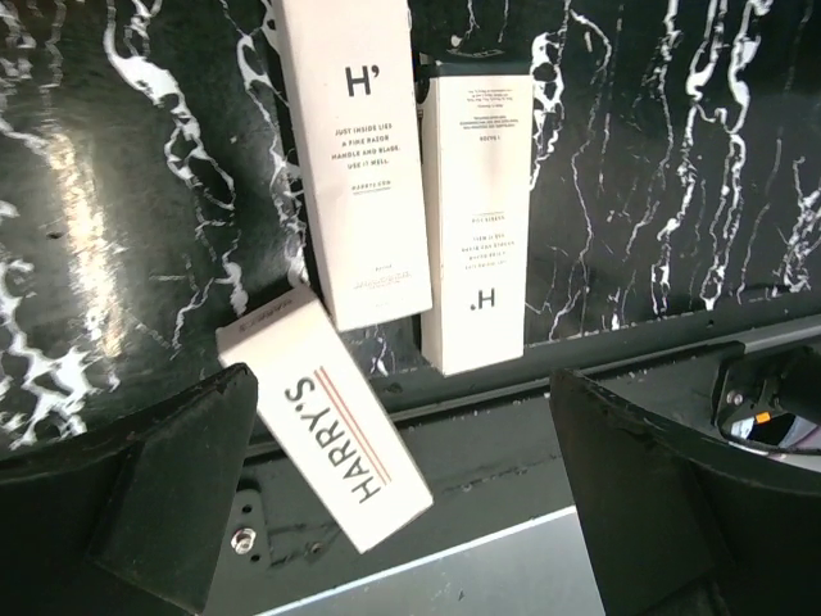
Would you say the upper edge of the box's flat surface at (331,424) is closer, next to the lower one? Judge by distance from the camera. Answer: yes
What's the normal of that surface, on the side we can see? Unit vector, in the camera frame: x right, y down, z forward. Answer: [0.39, 0.29, -0.87]
